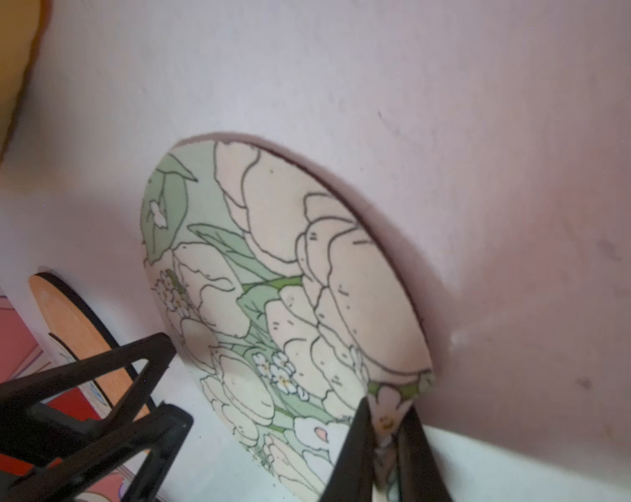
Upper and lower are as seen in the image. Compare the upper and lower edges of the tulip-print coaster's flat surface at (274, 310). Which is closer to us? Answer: The upper edge
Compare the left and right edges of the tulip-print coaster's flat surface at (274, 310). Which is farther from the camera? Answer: The left edge
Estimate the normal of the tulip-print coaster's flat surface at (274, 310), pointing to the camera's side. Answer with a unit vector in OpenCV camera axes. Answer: x=-0.65, y=0.38, z=-0.66
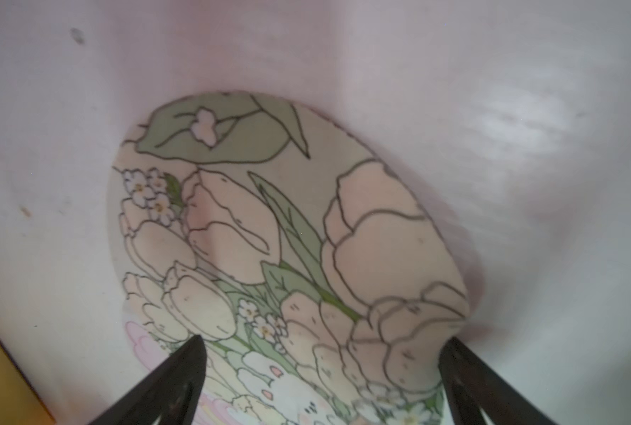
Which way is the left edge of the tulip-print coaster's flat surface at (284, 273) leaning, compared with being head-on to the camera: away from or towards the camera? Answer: Away from the camera
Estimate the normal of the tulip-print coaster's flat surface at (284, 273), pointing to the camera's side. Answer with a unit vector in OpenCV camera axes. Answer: x=-0.34, y=0.41, z=-0.85
